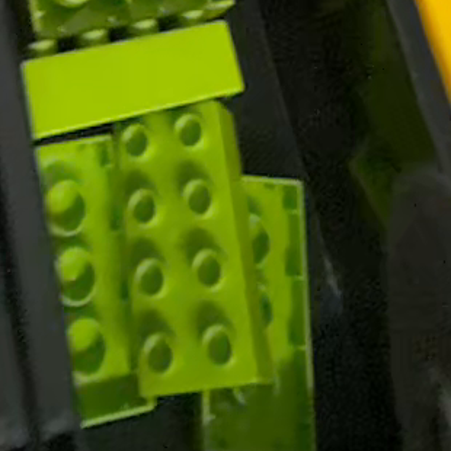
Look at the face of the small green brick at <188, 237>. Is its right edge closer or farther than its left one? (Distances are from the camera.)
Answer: Closer
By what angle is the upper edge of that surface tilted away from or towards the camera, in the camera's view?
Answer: Away by 5 deg
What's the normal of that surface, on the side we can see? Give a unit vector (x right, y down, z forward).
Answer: [-0.17, -0.09, -0.98]
